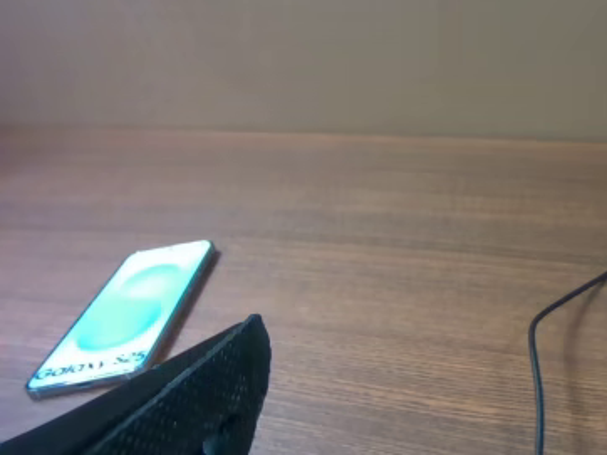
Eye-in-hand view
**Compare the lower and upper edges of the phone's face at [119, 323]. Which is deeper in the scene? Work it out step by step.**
Normal (right, down, forward): (-0.26, -0.84, -0.47)
Result: the upper edge

